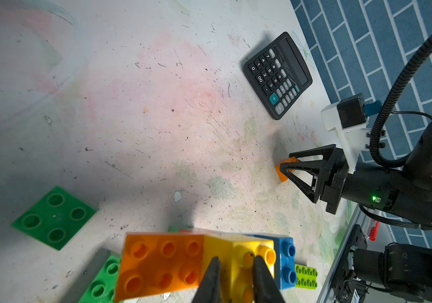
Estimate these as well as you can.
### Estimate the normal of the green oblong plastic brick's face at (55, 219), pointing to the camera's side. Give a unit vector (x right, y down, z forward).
(0.50, -0.22, -0.84)

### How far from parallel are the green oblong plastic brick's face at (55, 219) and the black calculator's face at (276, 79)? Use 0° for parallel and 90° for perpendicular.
9 degrees

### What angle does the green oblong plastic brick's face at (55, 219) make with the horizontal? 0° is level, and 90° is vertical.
2 degrees

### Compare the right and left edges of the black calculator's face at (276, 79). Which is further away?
right

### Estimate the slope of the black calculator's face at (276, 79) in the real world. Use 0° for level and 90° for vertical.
8 degrees

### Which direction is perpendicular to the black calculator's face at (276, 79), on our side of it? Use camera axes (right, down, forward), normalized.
(0.39, -0.15, -0.91)

